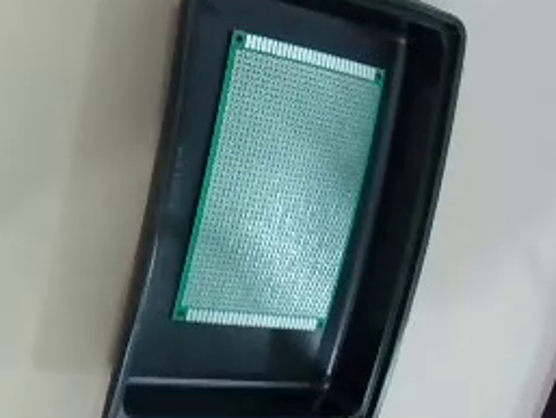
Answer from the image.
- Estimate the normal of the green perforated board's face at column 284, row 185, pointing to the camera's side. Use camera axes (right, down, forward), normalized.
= x=0.52, y=0.25, z=-0.82
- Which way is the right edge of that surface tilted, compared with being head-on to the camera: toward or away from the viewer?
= Away.
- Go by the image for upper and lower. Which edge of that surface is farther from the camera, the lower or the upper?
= Lower.
